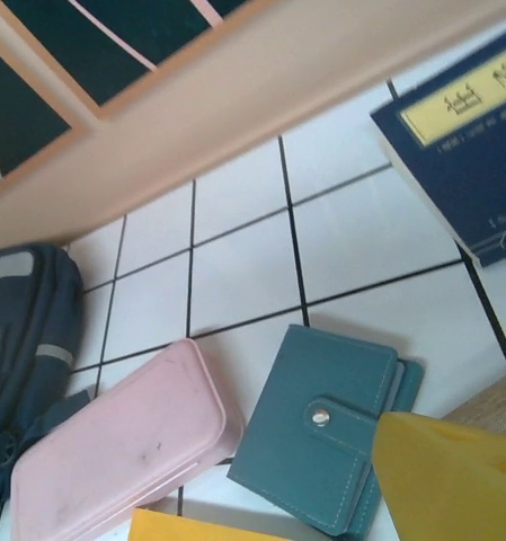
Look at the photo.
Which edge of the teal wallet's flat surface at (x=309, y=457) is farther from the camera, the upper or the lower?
Upper.
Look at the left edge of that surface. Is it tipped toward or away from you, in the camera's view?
Away.
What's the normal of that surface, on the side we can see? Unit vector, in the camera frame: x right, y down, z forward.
x=-0.44, y=-0.51, z=-0.74
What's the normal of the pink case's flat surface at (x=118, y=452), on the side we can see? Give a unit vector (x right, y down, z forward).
x=-0.46, y=-0.52, z=-0.72
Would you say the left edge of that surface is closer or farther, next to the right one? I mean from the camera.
Farther.
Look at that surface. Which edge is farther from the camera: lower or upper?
Upper.
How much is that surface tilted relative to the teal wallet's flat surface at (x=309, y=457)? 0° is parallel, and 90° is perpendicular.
1°.
